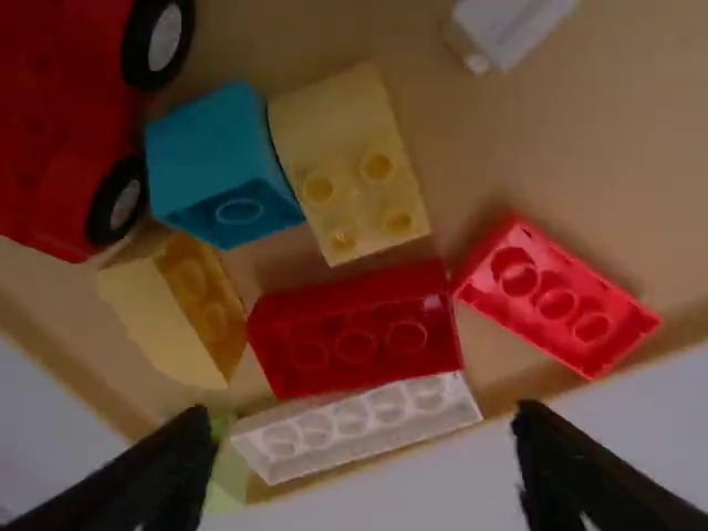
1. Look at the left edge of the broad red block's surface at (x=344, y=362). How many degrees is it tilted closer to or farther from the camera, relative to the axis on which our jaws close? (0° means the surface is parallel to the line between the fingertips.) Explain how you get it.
Normal (right, down, forward): (-0.01, 0.48, -0.88)
Line between the fingertips: (1.00, -0.01, -0.03)
Result: 0°
